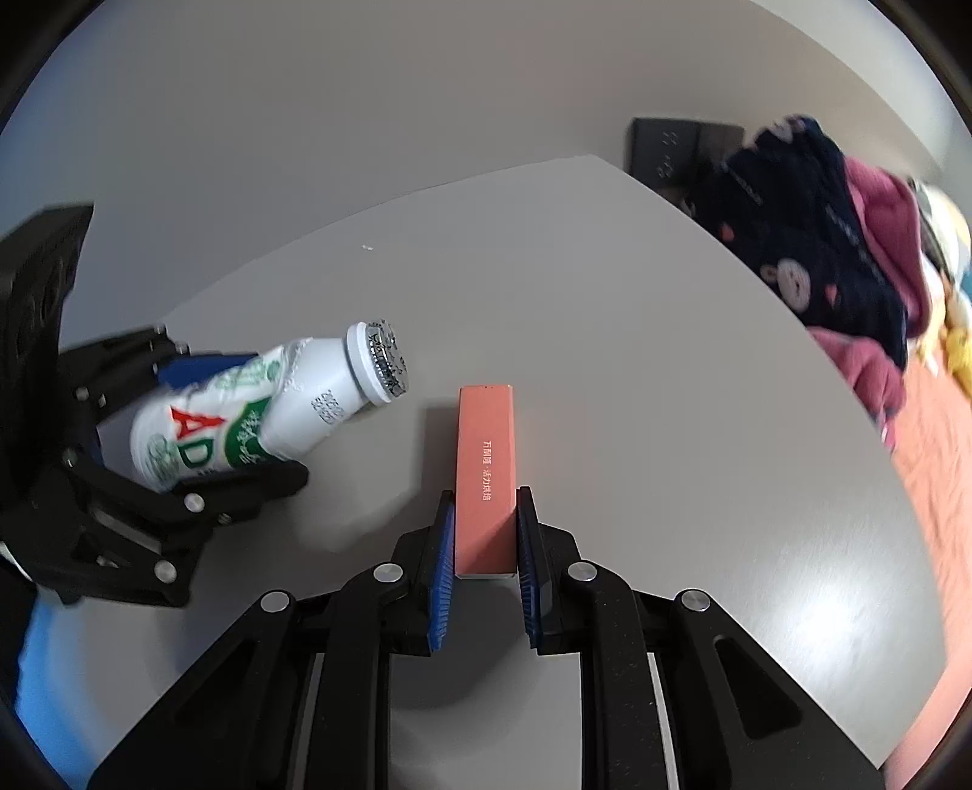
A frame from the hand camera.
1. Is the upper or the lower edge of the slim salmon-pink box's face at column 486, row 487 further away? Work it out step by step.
Normal (right, down, forward): [-0.06, -0.51, -0.86]
Result: Upper
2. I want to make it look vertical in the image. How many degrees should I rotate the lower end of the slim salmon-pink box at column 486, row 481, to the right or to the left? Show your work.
Ends: lower column 485, row 577; upper column 487, row 385
Result: 0 degrees
